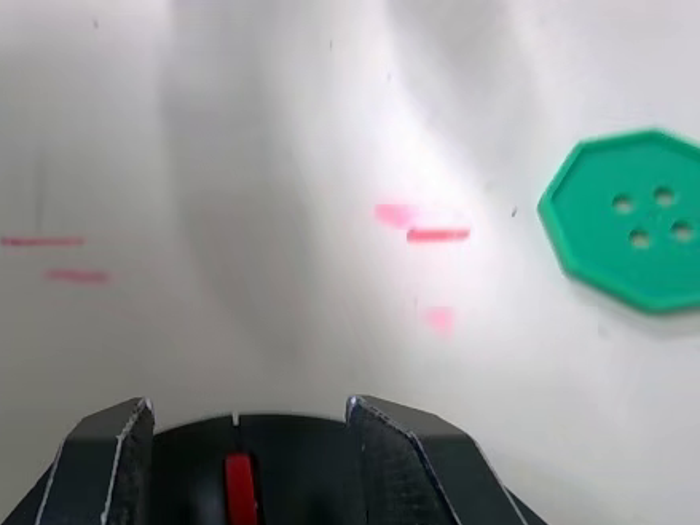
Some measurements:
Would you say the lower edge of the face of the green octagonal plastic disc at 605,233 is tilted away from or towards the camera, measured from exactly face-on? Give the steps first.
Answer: Normal (right, down, forward): [0.10, -0.50, -0.86]
Result: towards
